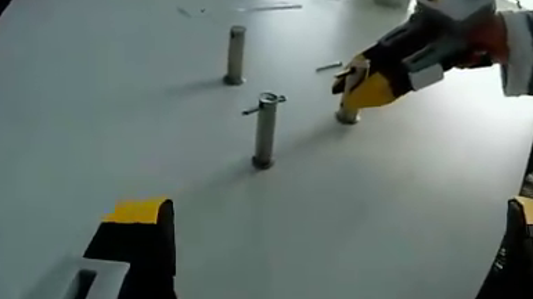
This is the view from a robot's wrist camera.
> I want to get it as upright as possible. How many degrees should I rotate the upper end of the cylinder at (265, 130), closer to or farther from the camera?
turn it farther from the camera by 1 deg
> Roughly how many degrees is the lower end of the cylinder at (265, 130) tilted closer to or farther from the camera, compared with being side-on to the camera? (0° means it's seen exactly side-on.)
farther from the camera by 40 deg
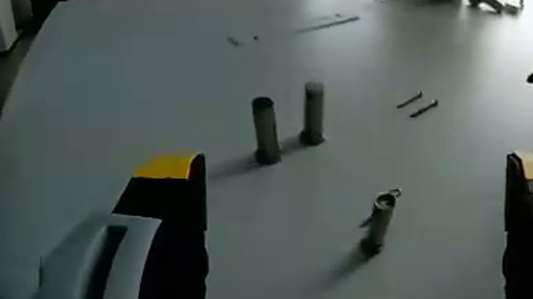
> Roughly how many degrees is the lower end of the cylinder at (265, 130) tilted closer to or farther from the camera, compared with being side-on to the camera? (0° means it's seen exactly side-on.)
farther from the camera by 39 deg
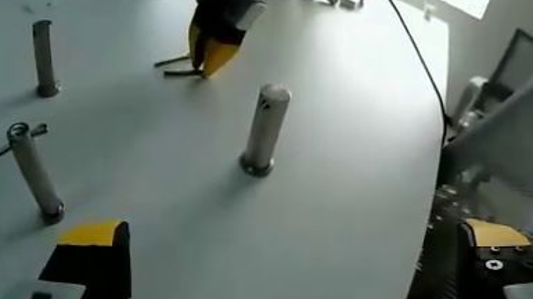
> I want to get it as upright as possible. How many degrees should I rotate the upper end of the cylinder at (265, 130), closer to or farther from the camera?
turn it farther from the camera by 2 deg
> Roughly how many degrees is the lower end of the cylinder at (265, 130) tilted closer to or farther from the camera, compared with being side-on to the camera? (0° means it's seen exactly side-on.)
farther from the camera by 41 deg
